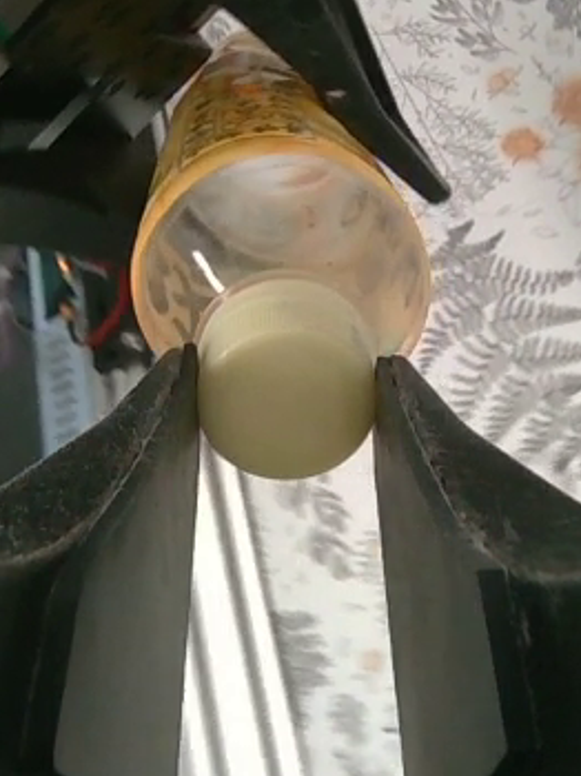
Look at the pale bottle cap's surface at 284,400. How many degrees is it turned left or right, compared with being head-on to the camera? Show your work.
Normal (right, down, forward): x=0.03, y=0.47, z=-0.88
Result: 2 degrees right
